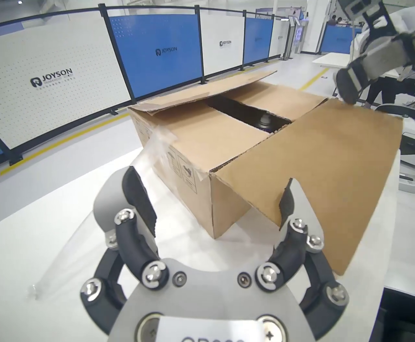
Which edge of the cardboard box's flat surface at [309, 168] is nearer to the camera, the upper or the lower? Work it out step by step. Normal (right, down, forward): (0.06, -0.61, -0.79)
Result: The lower edge
